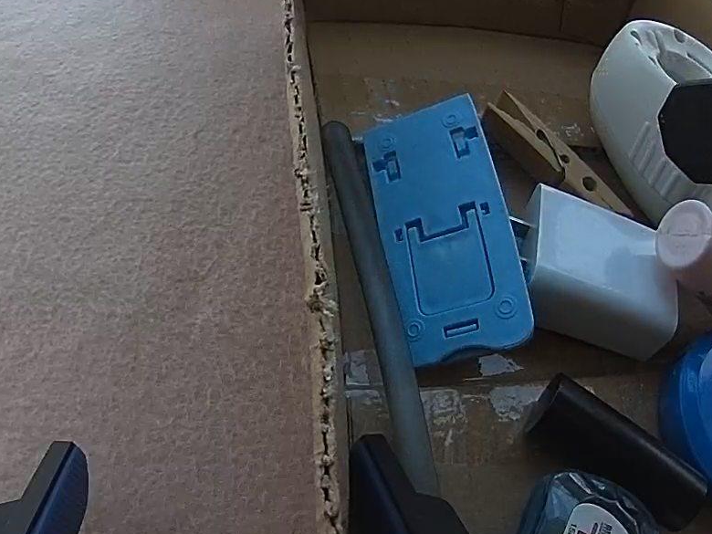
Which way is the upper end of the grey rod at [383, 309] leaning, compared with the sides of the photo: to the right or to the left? Left
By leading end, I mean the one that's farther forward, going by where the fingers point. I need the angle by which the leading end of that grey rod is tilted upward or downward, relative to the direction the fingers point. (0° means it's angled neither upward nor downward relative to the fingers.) Up by 43°
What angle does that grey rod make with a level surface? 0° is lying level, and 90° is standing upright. 1°
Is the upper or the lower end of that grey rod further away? Upper
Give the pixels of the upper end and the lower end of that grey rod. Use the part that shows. [330, 122] and [423, 499]
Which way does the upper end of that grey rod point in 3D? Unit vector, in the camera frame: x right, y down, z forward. [-0.20, -0.81, 0.54]
